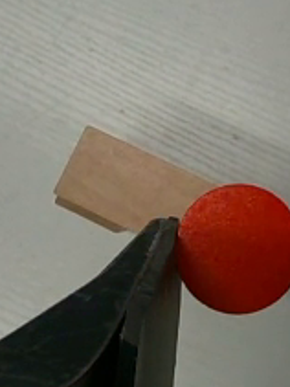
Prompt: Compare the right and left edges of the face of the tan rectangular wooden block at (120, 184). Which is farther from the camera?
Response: Left

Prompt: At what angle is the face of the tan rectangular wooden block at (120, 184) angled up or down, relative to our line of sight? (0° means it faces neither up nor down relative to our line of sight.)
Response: 1° up

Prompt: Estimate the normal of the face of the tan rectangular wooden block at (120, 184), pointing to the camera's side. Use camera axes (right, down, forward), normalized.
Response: [-0.12, 0.00, -0.99]

